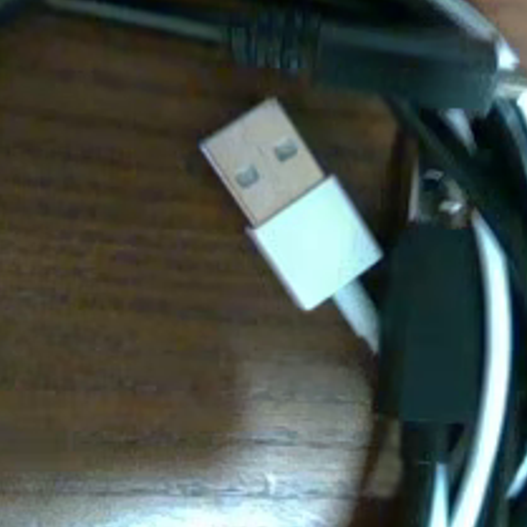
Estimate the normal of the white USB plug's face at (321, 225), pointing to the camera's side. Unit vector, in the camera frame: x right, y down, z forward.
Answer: x=0.17, y=0.06, z=-0.98
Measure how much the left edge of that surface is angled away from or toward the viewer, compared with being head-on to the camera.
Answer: Toward by 14 deg
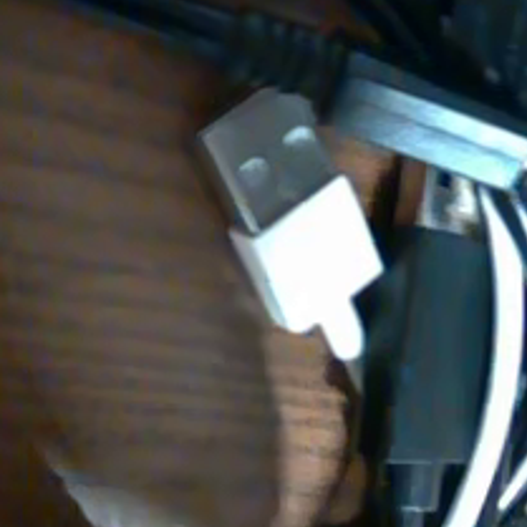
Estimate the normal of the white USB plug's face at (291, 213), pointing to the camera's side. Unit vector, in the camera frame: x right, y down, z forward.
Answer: x=0.48, y=0.19, z=-0.86
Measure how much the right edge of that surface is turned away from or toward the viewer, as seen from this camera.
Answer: Away by 31 deg
